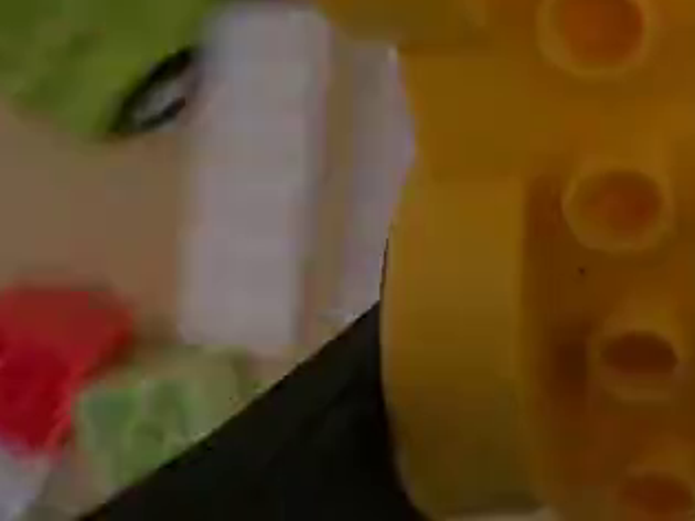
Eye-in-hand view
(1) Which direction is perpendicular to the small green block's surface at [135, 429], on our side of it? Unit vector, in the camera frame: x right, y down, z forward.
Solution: (-0.46, 0.43, -0.78)
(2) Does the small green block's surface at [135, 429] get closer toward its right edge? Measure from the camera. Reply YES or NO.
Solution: YES
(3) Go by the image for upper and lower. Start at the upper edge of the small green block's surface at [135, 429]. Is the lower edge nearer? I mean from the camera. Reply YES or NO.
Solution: NO
